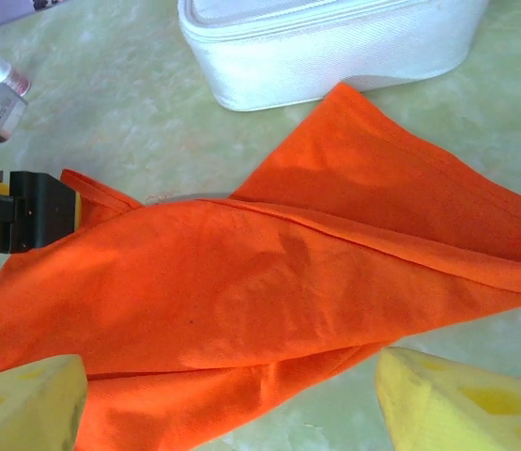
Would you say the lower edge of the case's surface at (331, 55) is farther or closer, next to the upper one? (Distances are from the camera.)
farther
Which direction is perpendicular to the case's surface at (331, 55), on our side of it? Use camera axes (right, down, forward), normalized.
[0.00, 0.93, -0.36]
